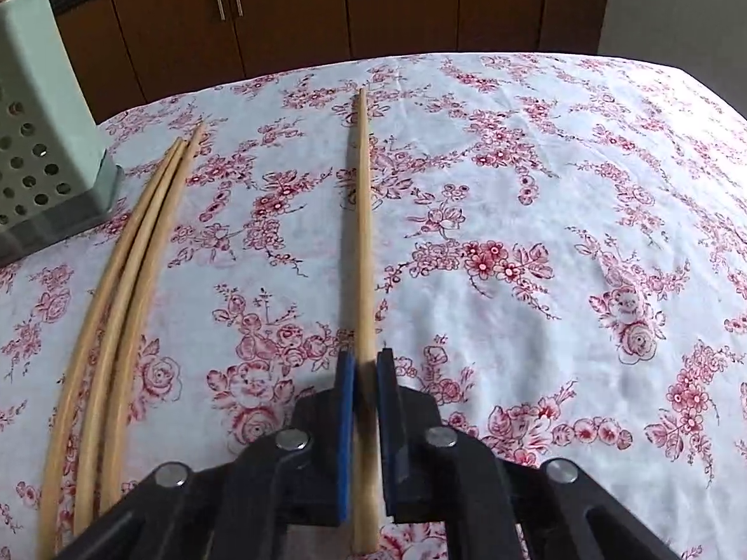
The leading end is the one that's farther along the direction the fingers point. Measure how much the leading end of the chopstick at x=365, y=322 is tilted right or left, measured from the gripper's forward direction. 0 deg
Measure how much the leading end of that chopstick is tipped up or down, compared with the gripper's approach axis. 35 deg up
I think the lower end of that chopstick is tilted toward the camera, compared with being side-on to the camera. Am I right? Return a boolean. true
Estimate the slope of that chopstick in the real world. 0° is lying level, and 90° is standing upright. 1 deg
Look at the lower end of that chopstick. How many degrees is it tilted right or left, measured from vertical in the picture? 0 deg
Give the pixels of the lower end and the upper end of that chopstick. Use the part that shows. x=367, y=553 and x=363, y=87
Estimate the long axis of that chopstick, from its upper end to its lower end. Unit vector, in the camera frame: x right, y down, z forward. (0.02, 0.78, -0.62)
